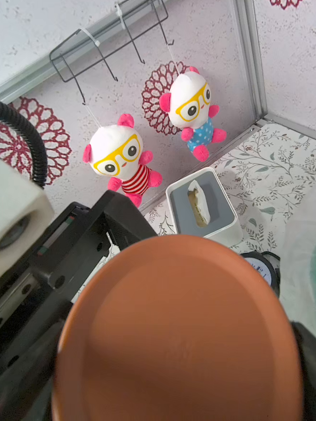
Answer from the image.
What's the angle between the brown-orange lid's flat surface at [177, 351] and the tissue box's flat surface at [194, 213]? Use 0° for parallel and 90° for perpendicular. 31°.
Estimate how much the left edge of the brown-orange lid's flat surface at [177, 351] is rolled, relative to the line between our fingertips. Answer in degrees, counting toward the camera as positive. 2
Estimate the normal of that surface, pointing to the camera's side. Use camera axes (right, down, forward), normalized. x=-0.03, y=-0.49, z=-0.87
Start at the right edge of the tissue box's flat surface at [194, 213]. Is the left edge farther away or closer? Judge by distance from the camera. Farther away.
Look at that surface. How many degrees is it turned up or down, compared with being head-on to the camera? Up by 40°.
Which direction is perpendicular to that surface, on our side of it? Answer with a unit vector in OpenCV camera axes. x=-0.49, y=-0.60, z=-0.63
